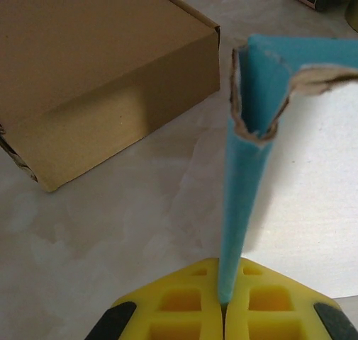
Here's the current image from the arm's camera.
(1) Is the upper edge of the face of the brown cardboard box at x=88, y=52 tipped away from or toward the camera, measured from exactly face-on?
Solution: Away.
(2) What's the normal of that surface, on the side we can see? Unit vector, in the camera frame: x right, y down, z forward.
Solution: [-0.04, -0.55, -0.84]
